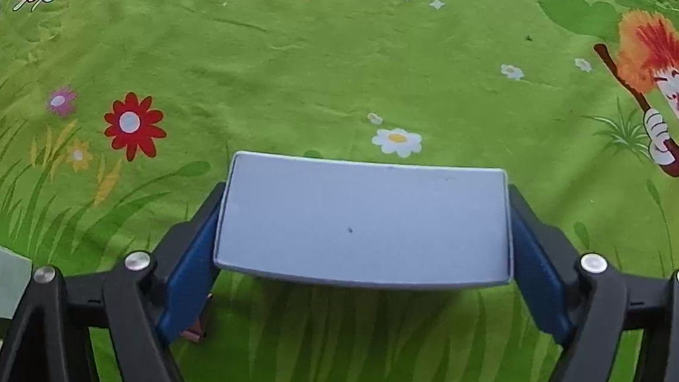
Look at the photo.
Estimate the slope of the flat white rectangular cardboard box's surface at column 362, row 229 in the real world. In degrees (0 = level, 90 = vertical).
3 degrees.
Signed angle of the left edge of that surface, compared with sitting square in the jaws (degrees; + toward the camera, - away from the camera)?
1
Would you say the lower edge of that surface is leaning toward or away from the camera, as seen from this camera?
Toward.
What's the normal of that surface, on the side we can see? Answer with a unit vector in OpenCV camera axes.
[-0.04, -0.33, -0.94]
